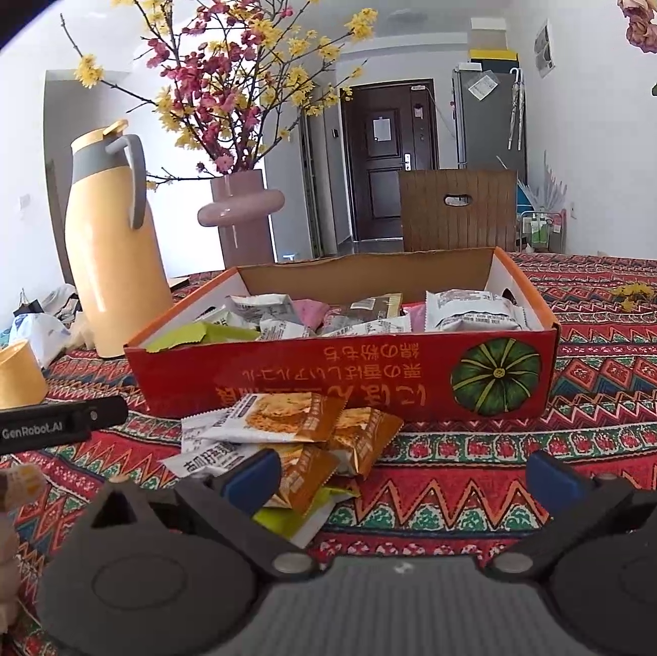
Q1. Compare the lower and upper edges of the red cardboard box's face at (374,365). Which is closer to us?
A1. upper

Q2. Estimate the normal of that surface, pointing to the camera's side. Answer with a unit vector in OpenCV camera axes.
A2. x=-0.22, y=0.47, z=-0.86

